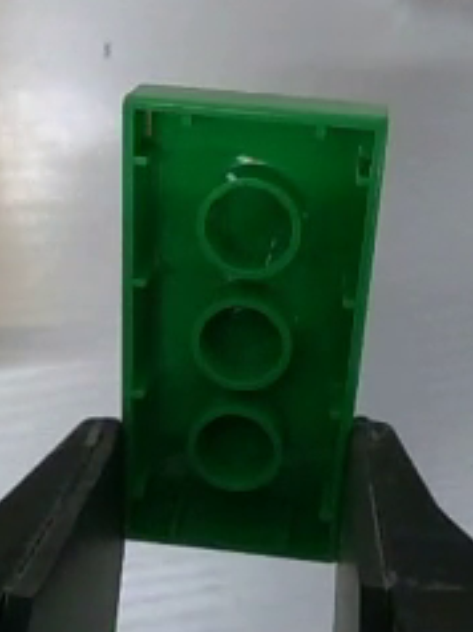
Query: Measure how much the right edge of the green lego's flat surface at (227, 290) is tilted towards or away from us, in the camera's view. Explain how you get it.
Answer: Normal (right, down, forward): (-0.11, 0.30, -0.95)
Result: Towards us by 7 deg
